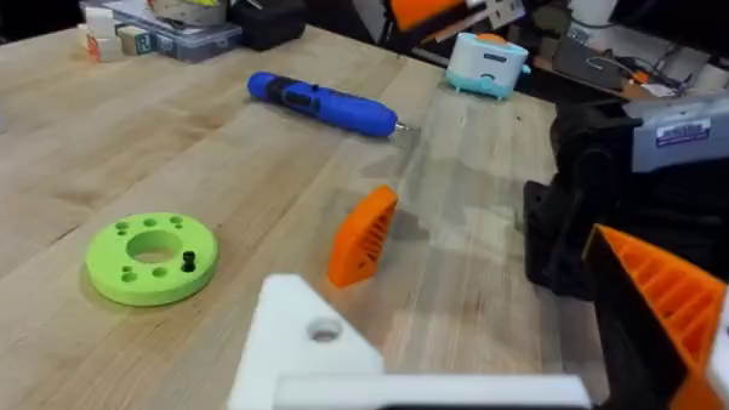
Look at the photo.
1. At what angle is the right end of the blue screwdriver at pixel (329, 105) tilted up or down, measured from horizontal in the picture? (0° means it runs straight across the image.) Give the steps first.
Ends: right (405, 127); left (248, 81)
Result: Down by 16°.
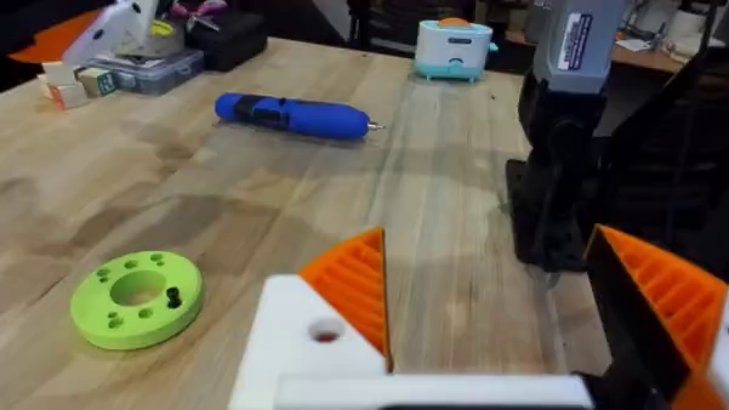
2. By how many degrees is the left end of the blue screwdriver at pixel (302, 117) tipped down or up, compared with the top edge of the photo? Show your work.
Ends: left (215, 104); right (383, 128)
Result: Up by 8°.
